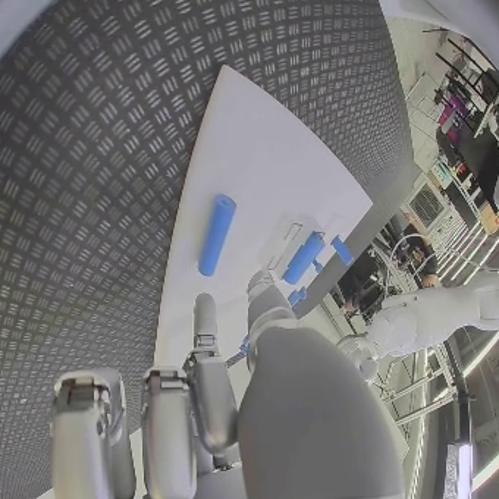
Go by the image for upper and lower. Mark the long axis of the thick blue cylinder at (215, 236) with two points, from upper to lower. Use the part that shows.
(227, 196) and (204, 275)
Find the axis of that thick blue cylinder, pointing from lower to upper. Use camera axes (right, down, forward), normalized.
x=0.40, y=-0.78, z=-0.49
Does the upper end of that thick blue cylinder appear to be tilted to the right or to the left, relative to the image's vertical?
Right.
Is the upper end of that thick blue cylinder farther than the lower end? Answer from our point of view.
No.
